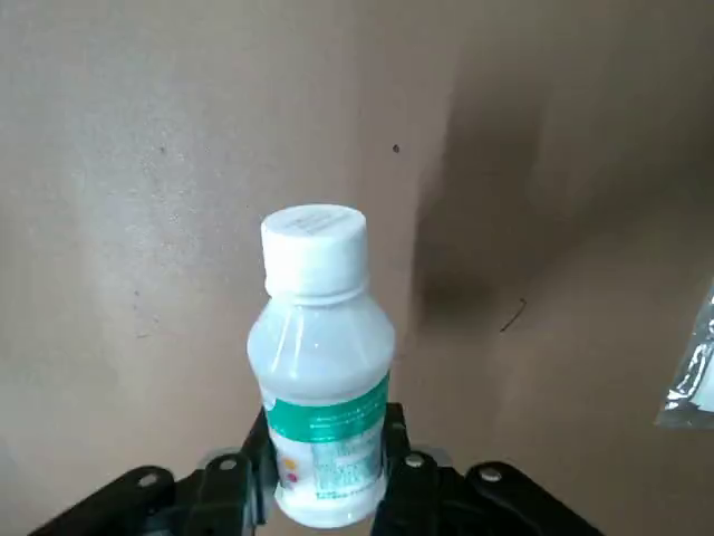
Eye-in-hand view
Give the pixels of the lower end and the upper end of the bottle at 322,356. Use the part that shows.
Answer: 331,528 and 315,204
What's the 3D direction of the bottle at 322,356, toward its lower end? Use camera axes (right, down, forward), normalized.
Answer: [0.03, 0.97, 0.24]
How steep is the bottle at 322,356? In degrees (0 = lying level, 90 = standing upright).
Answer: 12 deg.
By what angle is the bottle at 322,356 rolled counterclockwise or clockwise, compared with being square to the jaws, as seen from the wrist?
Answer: 1 deg counterclockwise.
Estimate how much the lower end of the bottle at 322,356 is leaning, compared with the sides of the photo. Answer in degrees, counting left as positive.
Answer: -3
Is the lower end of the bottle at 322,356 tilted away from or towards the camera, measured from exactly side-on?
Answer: Away from the camera.
